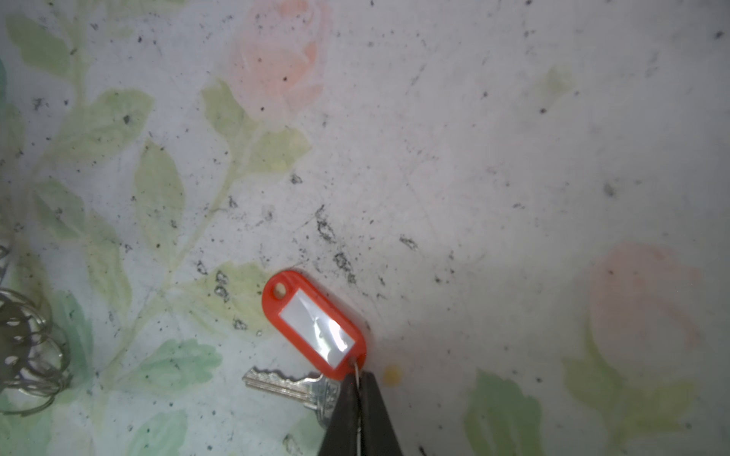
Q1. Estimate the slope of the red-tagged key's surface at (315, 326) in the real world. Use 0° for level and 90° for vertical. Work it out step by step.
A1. Normal (right, down, forward): (-0.11, -0.02, -0.99)
Up: (-0.13, -0.03, -0.99)
Result: 1 degree

